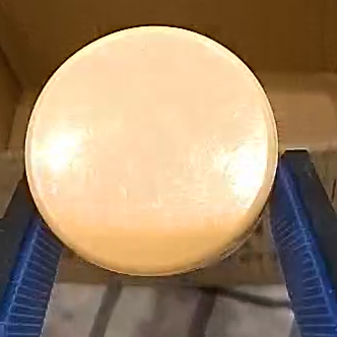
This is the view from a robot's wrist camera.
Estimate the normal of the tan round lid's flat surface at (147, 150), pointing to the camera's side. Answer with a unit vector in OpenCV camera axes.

[-0.10, -0.13, -0.99]

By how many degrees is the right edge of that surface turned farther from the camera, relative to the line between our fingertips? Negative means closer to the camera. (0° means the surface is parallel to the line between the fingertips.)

-6

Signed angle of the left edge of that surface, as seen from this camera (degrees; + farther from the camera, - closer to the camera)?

8

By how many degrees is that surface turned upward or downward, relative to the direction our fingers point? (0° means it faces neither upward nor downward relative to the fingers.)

37° up

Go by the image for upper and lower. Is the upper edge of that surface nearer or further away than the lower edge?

further away

